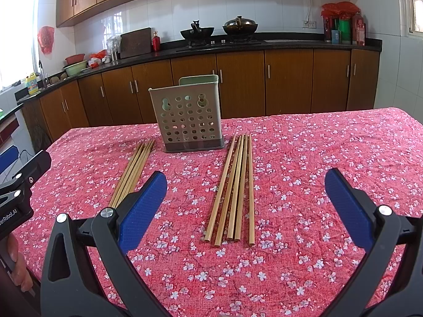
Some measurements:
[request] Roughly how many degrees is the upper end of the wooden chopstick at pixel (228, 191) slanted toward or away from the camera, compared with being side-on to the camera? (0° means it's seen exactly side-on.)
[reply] 46 degrees away.
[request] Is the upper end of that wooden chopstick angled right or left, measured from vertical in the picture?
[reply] Right.
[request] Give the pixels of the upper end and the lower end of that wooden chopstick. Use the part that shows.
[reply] (240, 135) and (217, 246)
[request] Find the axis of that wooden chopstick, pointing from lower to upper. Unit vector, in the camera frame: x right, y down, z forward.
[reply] [0.23, -0.60, 0.76]
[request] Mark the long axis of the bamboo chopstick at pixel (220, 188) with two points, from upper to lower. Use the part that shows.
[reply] (235, 134) and (206, 242)
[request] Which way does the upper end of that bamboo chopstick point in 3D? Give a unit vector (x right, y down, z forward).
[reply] [0.24, -0.61, 0.75]
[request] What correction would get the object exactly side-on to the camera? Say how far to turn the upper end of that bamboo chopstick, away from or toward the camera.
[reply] Turn it 46 degrees toward the camera.
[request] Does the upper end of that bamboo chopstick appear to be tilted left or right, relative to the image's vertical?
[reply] Right.
